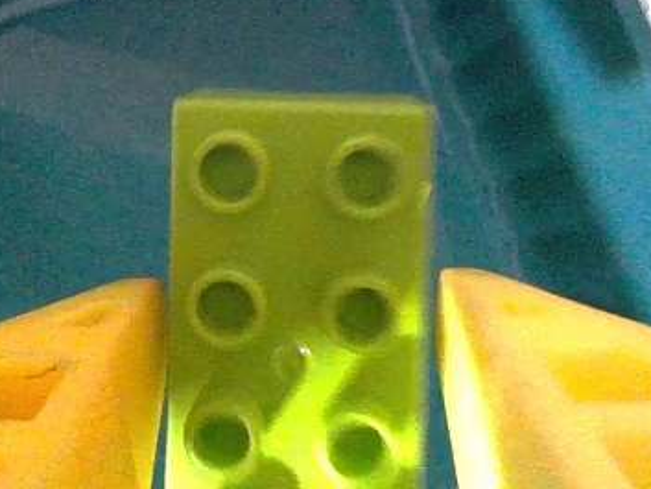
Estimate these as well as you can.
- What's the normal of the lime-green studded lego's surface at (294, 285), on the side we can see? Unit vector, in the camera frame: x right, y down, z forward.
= [0.04, 0.27, -0.96]
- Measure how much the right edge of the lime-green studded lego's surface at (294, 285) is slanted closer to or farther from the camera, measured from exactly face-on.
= 0°
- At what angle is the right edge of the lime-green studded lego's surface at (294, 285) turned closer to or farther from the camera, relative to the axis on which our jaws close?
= 0°
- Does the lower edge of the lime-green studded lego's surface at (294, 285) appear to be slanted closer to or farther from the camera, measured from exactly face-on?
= Farther
